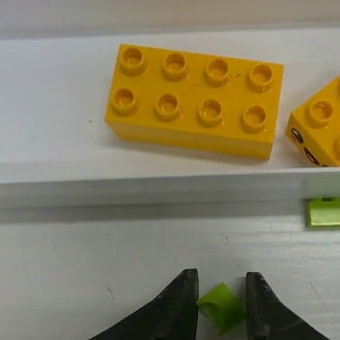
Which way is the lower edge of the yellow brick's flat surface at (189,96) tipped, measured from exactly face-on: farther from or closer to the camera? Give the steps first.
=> Normal (right, down, forward): (-0.20, -0.28, -0.94)
Result: Closer to the camera
